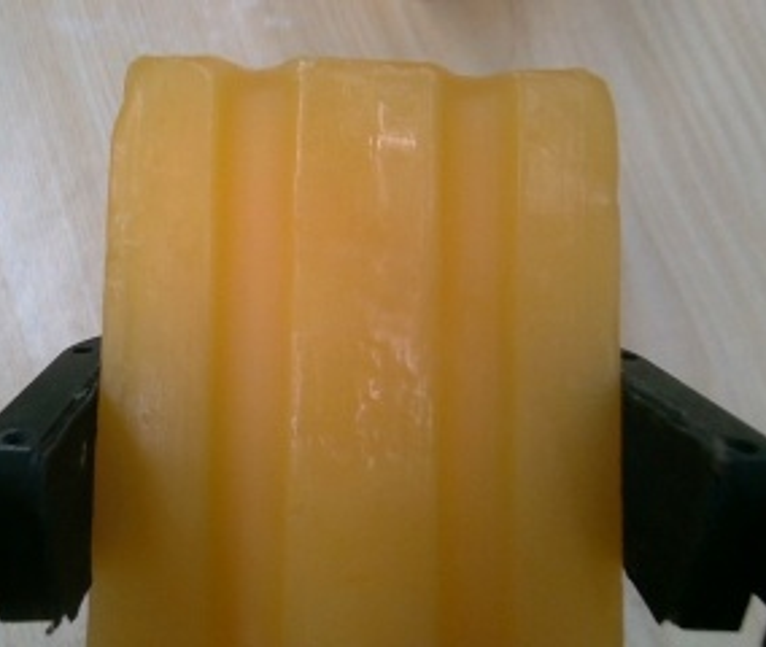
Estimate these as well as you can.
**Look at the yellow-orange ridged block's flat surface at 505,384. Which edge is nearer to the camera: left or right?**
the left edge

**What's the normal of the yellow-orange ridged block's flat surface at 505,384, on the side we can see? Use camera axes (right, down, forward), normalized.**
x=0.15, y=-0.07, z=-0.99

